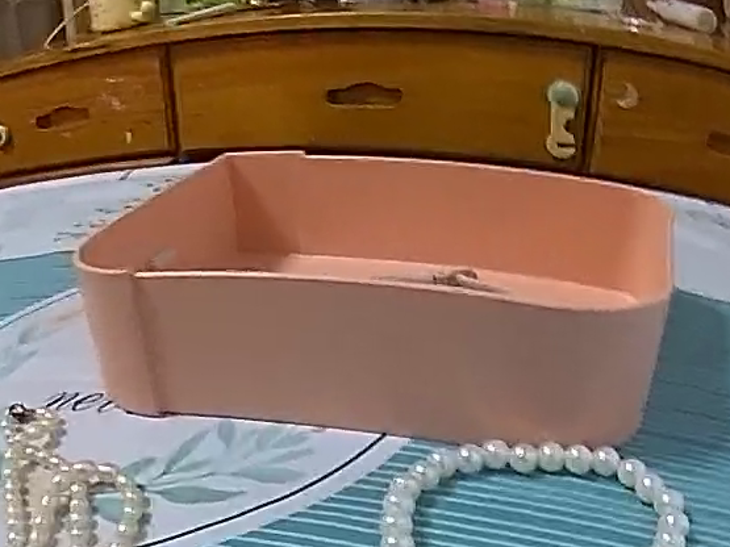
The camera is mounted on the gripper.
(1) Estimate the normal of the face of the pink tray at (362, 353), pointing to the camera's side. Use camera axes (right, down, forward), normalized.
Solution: (-0.28, 0.39, -0.88)
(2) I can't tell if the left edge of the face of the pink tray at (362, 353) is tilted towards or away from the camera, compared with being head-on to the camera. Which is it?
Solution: away
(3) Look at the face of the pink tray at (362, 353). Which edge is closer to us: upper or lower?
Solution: upper
